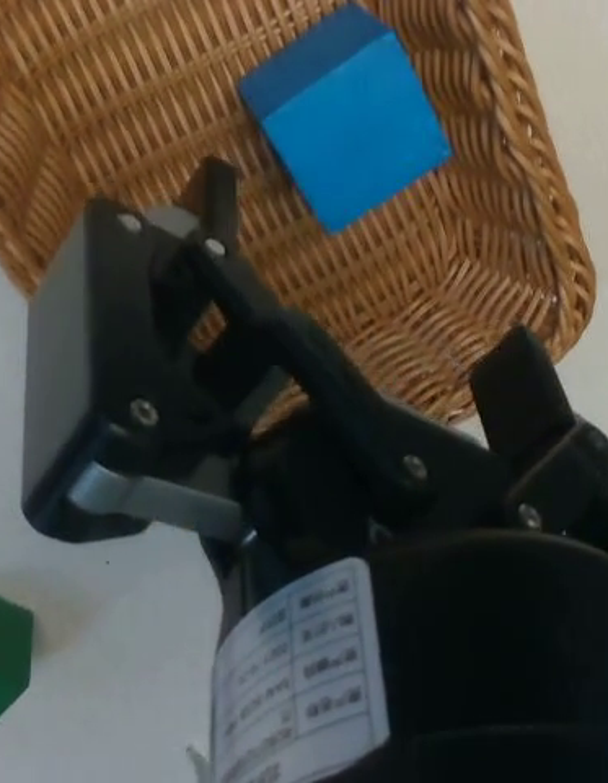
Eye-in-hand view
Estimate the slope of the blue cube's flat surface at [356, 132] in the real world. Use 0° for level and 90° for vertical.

3 degrees

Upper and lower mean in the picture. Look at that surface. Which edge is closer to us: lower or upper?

the upper edge

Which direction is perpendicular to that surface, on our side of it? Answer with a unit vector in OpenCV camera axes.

x=0.15, y=0.60, z=-0.79

